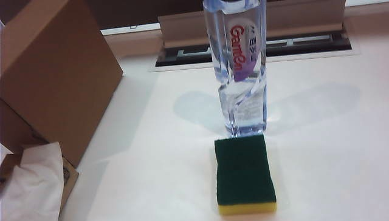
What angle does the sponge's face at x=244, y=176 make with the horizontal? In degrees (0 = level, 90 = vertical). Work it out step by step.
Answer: Normal (right, down, forward): [-0.20, -0.68, -0.71]
Up: [-0.21, -0.69, -0.69]
Result: 1°
